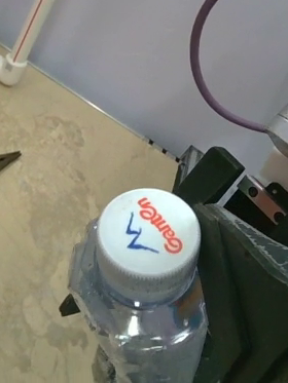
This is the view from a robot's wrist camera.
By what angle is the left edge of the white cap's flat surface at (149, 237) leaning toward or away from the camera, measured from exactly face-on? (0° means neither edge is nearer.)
7° toward the camera
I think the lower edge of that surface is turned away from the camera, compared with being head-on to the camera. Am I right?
No
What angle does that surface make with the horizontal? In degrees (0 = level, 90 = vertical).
30°
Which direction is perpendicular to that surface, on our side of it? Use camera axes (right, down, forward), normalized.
x=0.09, y=-0.48, z=-0.87
